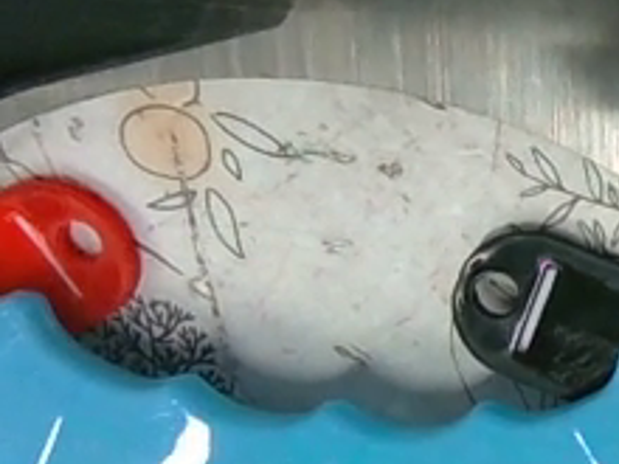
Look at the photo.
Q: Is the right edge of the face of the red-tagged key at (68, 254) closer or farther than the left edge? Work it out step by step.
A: Normal (right, down, forward): x=-0.39, y=0.32, z=-0.86
Result: Closer
